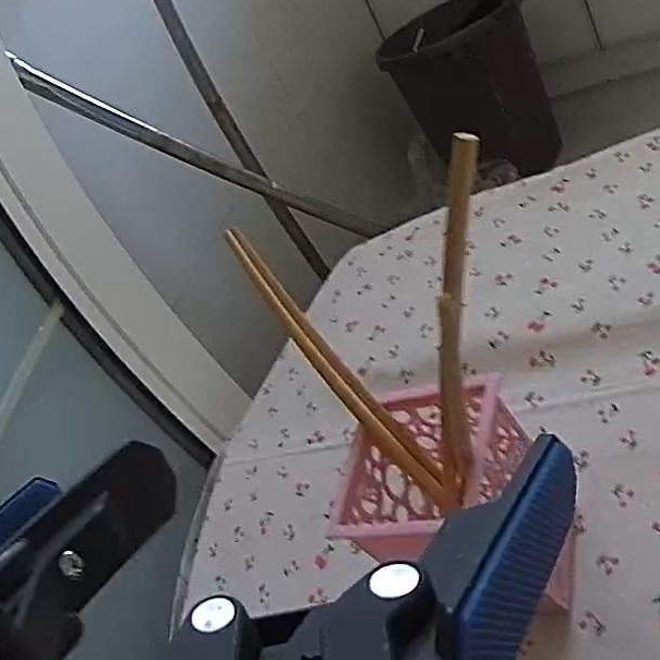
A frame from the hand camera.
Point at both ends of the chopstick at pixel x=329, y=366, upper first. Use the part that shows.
x=228, y=229 and x=444, y=492
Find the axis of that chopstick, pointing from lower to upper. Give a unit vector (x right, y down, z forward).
(-0.64, -0.74, 0.19)
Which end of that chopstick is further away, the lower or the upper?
the upper end
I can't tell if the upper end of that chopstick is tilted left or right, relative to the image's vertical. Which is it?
left
